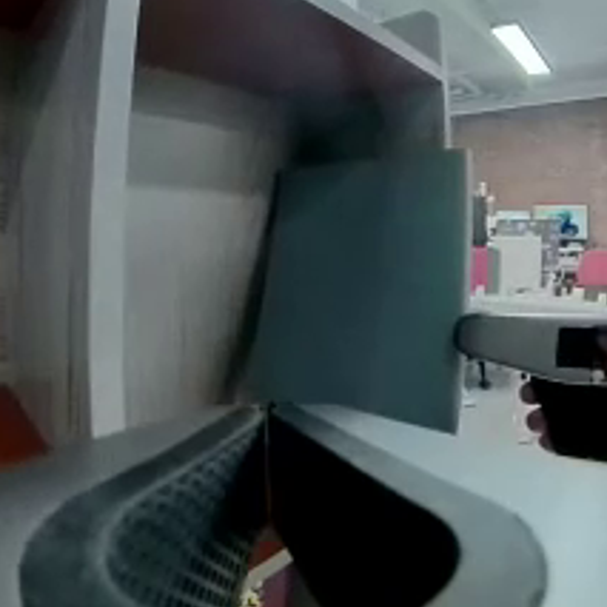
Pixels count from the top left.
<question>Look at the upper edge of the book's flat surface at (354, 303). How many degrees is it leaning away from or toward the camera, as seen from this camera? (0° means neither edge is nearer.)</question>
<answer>5° away from the camera.</answer>
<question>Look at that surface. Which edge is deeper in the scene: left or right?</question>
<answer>The left edge.</answer>
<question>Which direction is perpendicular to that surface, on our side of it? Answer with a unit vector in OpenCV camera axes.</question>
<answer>(-0.54, -0.09, -0.84)</answer>
